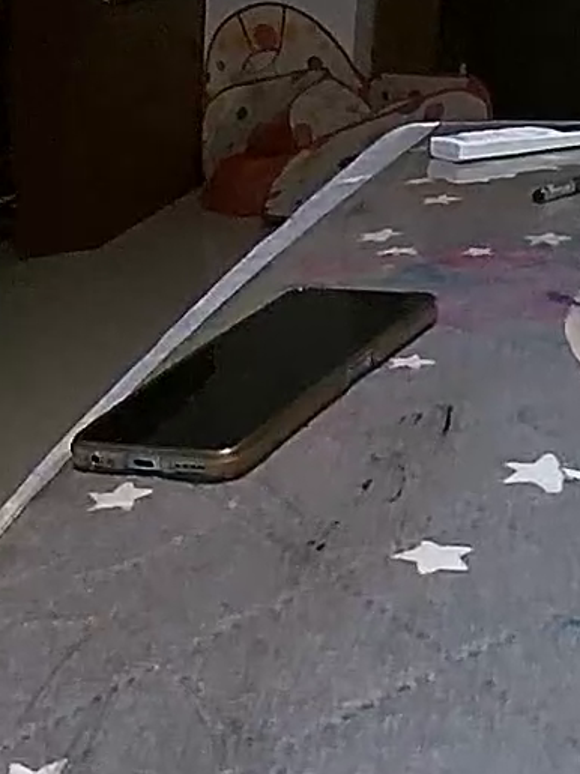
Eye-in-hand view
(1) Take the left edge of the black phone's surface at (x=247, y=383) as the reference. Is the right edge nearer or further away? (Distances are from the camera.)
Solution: Nearer.
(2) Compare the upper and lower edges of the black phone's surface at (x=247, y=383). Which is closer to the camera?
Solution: Lower.
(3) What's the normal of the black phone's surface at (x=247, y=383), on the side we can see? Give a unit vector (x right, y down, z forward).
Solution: x=-0.13, y=-0.92, z=-0.37
